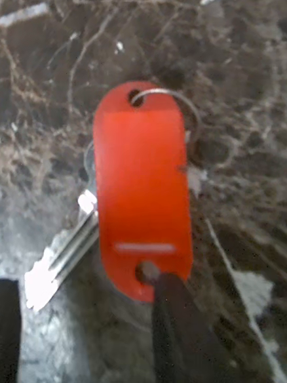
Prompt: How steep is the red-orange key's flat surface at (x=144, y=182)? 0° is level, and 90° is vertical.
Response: 9 degrees

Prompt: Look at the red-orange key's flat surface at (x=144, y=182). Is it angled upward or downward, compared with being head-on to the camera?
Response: Downward

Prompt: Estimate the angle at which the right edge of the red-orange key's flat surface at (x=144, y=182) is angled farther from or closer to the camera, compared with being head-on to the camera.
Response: Closer to the camera by 1 degree

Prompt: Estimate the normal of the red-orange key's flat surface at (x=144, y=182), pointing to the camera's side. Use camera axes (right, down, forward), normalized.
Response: [-0.03, 0.20, -0.98]

